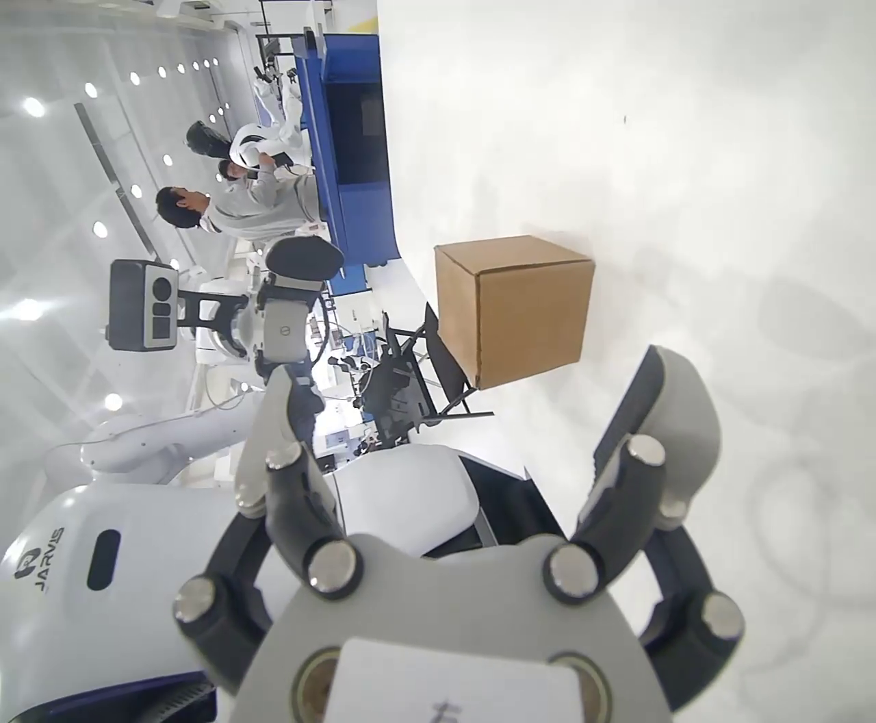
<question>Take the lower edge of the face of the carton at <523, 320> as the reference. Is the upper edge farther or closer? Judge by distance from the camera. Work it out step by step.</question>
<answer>Normal (right, down, forward): [0.31, 0.46, -0.84]
Result: closer</answer>
